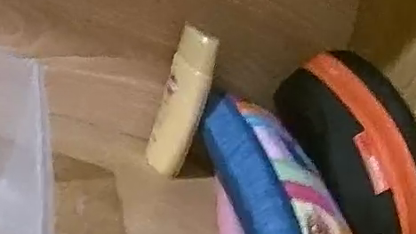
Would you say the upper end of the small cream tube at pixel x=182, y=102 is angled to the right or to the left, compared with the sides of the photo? right
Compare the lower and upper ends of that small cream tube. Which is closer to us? upper
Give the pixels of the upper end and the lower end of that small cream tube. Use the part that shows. x=201, y=29 and x=157, y=174
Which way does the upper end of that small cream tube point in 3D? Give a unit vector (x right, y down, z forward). [0.37, -0.87, -0.31]
